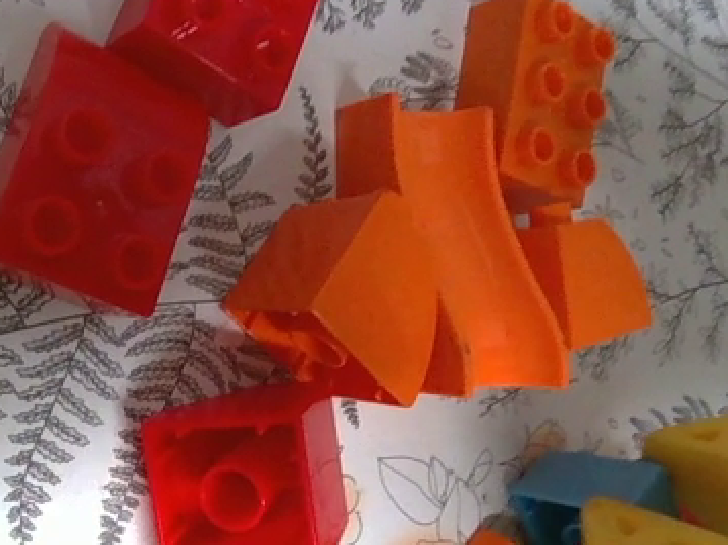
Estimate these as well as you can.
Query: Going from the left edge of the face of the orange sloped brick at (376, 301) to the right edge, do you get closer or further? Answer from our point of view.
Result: Further.
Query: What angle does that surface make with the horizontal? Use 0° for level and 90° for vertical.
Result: 1°.
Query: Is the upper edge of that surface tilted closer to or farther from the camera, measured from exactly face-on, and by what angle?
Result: 1° farther.
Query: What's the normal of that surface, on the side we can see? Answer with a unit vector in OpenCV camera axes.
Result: [0.65, -0.04, -0.76]
